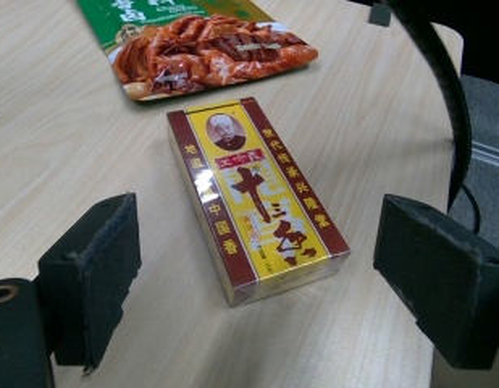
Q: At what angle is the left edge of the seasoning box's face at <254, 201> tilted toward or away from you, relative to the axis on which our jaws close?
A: Toward me by 3 degrees.
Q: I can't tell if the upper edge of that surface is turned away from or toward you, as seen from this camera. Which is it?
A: Away from me.
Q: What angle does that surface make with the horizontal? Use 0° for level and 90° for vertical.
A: 0 degrees.
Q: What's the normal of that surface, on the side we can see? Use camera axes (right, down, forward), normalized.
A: [0.10, -0.61, -0.79]
